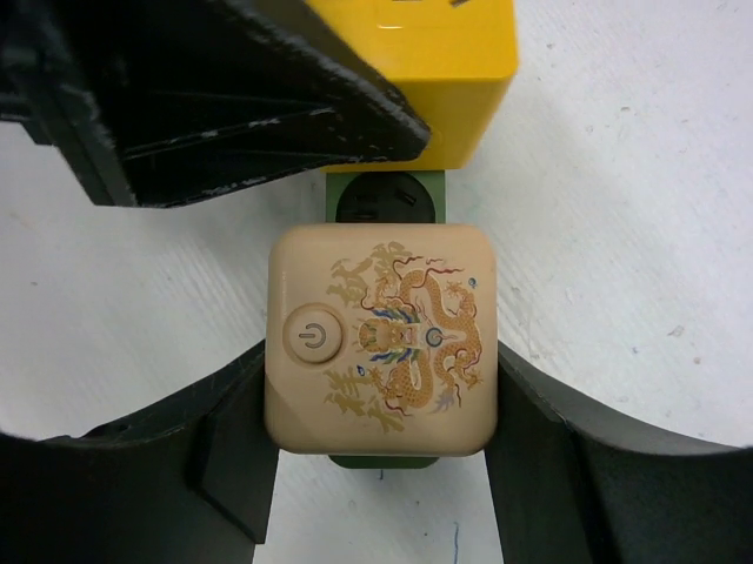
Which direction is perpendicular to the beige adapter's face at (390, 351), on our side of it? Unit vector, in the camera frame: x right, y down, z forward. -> [0.00, -0.07, -1.00]
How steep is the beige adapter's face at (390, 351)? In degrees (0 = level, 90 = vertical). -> 2°
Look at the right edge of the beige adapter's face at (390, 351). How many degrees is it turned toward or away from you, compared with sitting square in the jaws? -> 1° away
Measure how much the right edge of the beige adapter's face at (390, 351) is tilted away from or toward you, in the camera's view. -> 1° away
